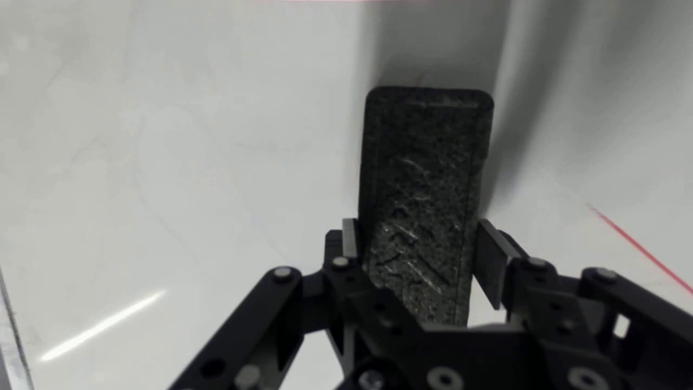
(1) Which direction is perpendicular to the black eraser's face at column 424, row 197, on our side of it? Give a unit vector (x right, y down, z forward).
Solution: x=-0.10, y=0.15, z=-0.98
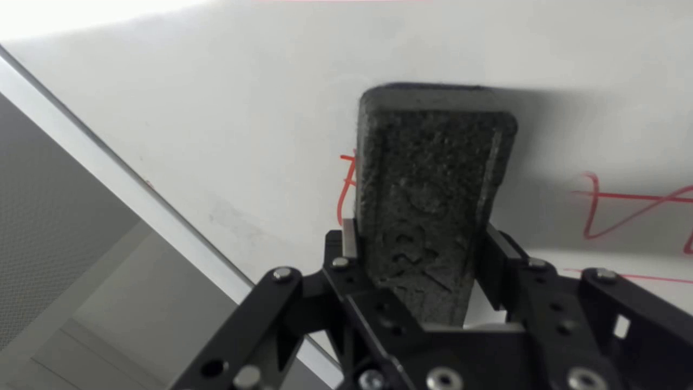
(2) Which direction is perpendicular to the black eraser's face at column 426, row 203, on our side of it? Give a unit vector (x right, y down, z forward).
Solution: x=-0.02, y=0.44, z=-0.90
